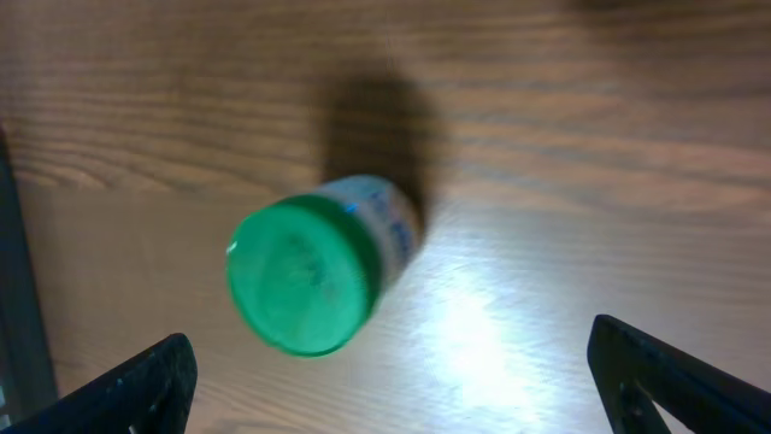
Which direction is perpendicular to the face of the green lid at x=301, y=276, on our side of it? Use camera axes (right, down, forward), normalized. (-0.33, 0.23, -0.91)
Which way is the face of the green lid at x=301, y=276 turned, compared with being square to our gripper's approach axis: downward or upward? Up.
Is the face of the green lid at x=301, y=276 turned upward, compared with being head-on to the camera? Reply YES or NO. NO
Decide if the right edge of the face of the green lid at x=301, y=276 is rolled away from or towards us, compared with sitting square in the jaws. Towards.
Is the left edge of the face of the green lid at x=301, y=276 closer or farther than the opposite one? Farther.
